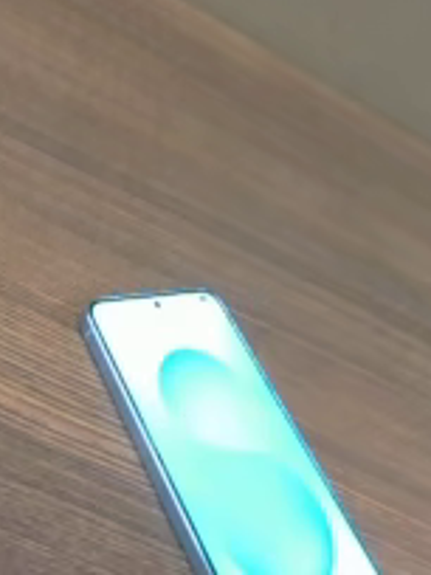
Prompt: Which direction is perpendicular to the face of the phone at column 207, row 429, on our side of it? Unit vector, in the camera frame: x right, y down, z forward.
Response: [0.51, -0.60, -0.61]

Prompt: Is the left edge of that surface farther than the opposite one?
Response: no

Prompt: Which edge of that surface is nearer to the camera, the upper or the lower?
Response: the lower edge

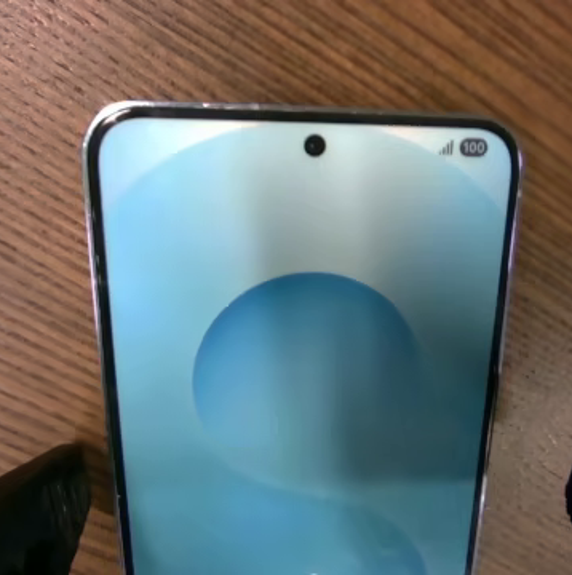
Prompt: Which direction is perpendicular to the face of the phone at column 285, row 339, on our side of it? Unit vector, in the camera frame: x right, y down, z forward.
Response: [0.08, 0.23, -0.97]

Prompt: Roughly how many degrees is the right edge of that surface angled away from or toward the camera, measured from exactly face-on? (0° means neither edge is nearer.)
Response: 5 degrees away from the camera

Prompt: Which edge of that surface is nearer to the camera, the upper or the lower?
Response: the upper edge

